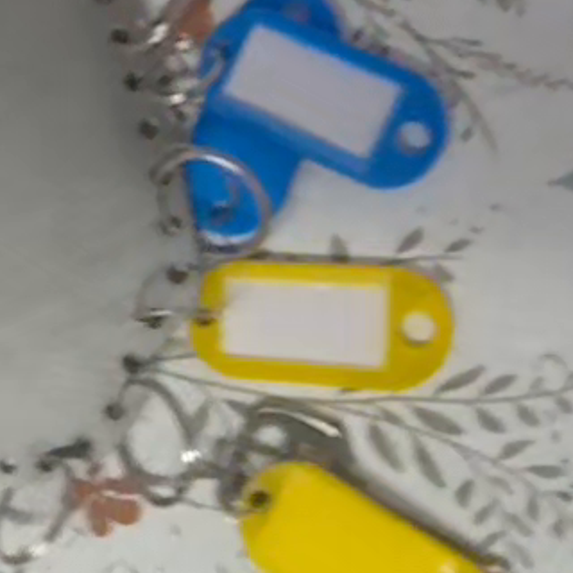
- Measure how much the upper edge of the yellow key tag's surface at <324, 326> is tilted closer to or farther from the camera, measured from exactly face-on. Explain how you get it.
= Normal (right, down, forward): x=-0.14, y=-0.04, z=-0.99
Result: Farther by 1 degree
